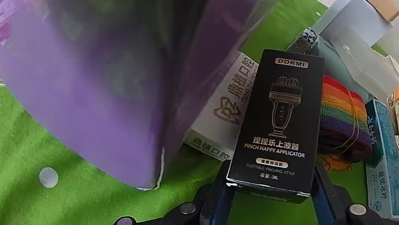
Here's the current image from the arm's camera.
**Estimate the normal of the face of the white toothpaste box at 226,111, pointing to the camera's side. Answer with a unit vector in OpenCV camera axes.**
(0.27, -0.42, -0.87)

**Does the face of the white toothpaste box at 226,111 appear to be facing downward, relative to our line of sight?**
Nope.

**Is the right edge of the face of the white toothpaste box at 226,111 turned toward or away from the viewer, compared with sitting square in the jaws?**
Away from the viewer.

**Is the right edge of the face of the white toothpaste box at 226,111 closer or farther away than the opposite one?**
Farther away.

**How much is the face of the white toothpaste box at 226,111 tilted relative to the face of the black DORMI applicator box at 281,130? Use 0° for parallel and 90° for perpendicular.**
33°.

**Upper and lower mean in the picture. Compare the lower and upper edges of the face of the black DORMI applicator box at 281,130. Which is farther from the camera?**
The upper edge.

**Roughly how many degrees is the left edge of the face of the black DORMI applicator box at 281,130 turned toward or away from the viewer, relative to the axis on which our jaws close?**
Away from the viewer by 2°.

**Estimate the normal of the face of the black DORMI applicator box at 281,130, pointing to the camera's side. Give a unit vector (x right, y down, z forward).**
(-0.29, -0.51, -0.81)

